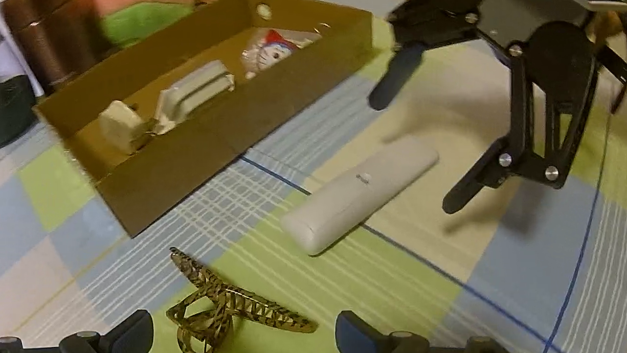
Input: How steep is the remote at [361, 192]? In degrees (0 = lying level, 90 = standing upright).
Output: 3°
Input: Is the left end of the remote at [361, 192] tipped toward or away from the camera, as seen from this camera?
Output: toward the camera
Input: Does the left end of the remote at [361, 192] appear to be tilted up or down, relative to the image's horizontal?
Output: down
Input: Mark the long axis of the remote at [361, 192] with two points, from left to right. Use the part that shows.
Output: [292, 243] and [429, 140]
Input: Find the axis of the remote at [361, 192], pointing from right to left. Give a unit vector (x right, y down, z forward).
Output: (-0.73, 0.48, -0.50)
